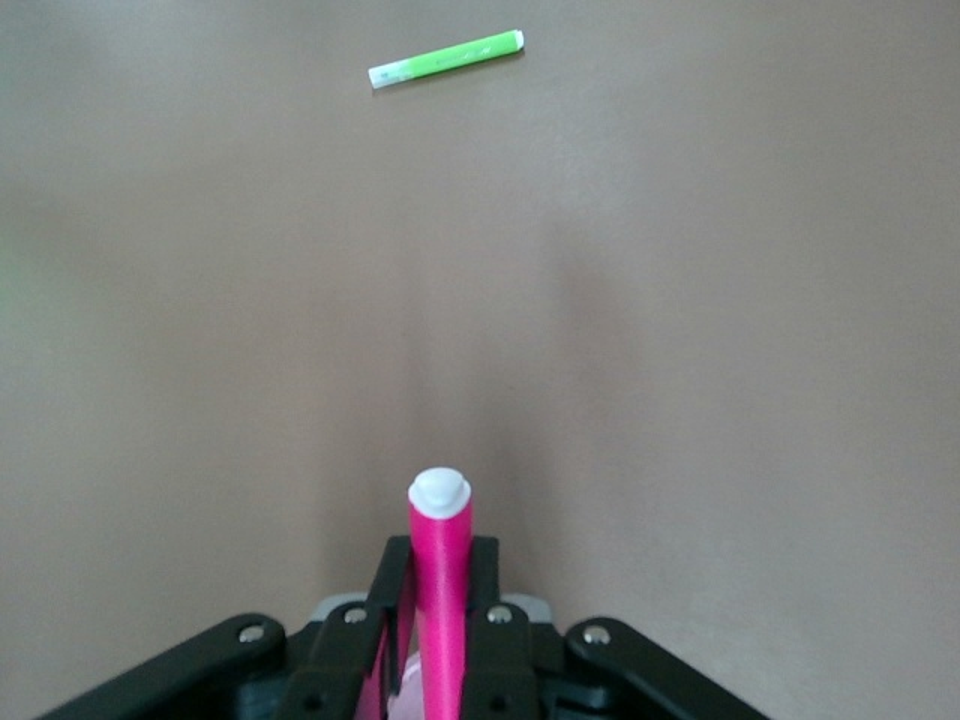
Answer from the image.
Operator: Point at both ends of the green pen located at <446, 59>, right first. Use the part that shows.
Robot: <523, 39> and <369, 79>
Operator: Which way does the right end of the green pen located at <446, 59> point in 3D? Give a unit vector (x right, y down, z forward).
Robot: x=0.97, y=-0.21, z=-0.09
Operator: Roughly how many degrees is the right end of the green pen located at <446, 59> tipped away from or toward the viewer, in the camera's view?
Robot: 2° toward the viewer.
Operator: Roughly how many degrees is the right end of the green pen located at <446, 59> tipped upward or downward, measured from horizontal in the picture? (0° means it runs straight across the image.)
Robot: 15° upward.
